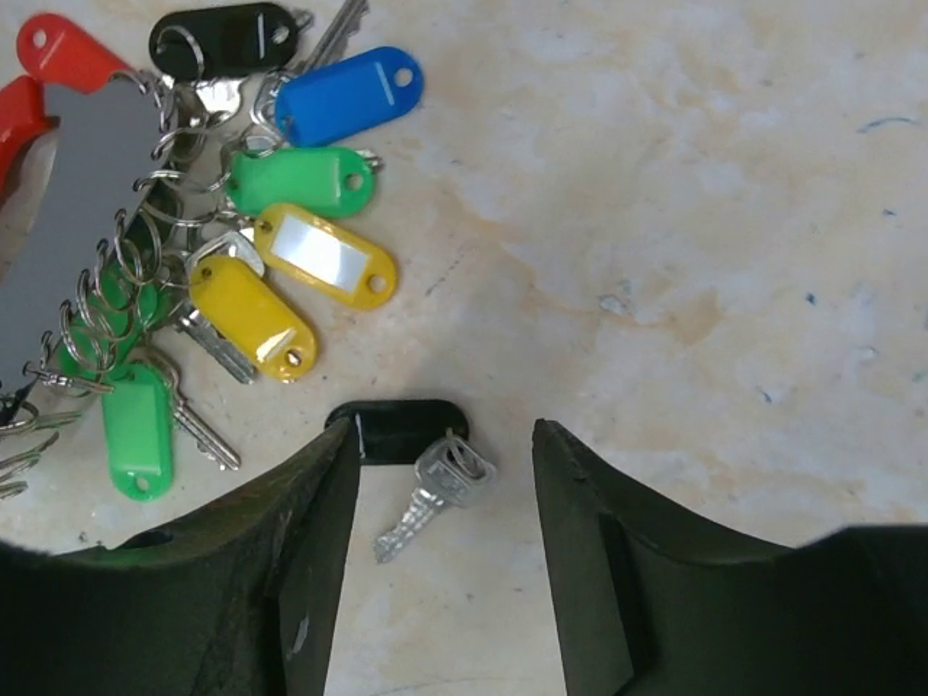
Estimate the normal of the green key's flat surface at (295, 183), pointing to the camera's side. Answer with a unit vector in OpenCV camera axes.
(-0.02, 0.10, -0.99)
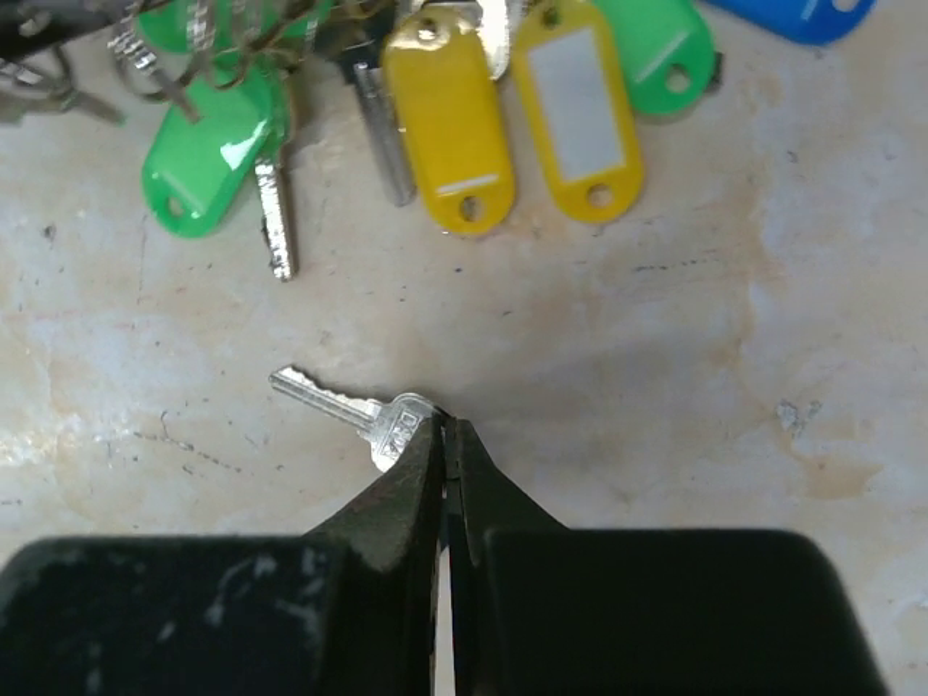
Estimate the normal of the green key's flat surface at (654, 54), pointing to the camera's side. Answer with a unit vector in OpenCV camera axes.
(-0.01, 0.41, -0.91)
